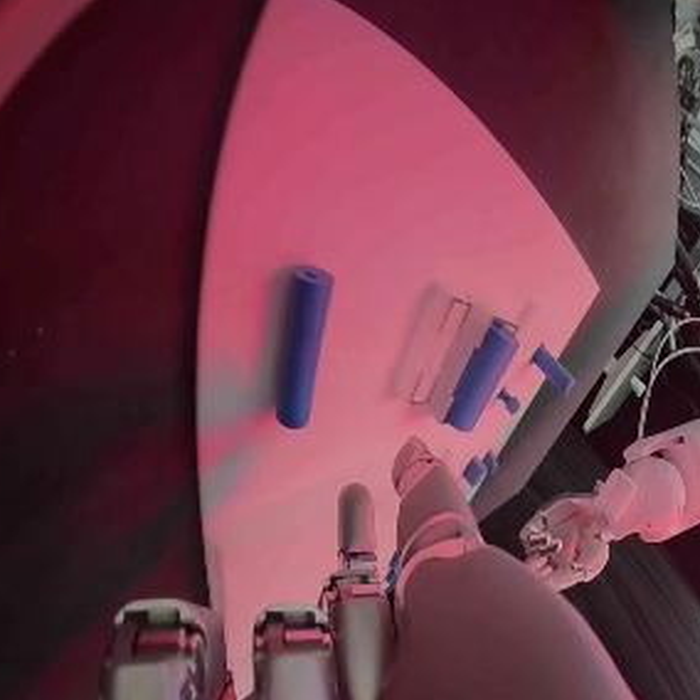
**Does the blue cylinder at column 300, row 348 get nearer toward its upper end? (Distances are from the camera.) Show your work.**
Ends: upper column 313, row 267; lower column 290, row 427
Axis, lower to upper (right, down, forward): (0.24, -0.88, -0.42)
Result: Yes

